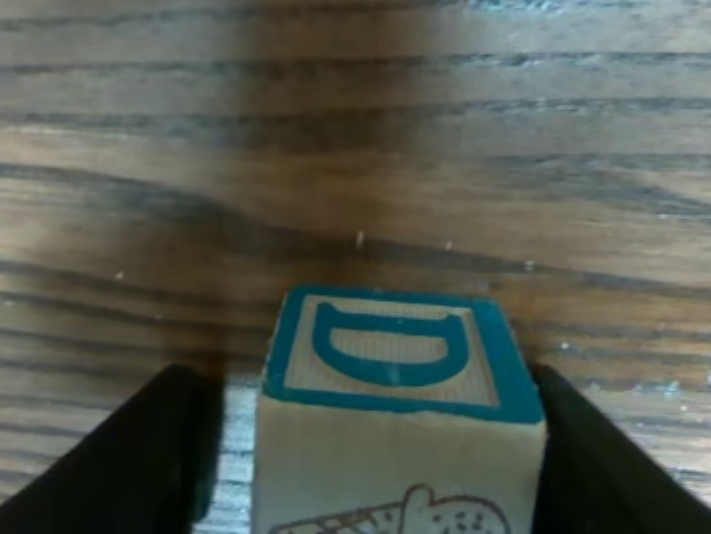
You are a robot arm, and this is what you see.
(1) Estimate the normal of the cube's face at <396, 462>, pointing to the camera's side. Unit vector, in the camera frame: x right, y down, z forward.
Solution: (-0.01, 0.27, -0.96)
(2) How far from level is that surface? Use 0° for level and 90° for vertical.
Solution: 7°
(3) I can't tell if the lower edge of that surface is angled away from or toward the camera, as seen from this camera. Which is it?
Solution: away
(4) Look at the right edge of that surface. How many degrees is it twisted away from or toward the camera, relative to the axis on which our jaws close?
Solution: 2° toward
